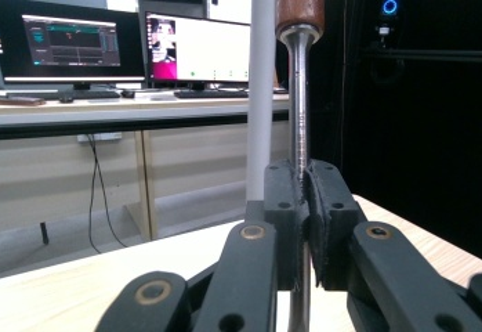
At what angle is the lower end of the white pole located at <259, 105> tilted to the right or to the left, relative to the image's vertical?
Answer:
to the left by 2 degrees
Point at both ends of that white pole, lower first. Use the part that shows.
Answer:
<256, 200> and <263, 0>
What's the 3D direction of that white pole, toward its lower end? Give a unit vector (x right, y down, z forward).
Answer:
(-0.02, 0.96, 0.27)
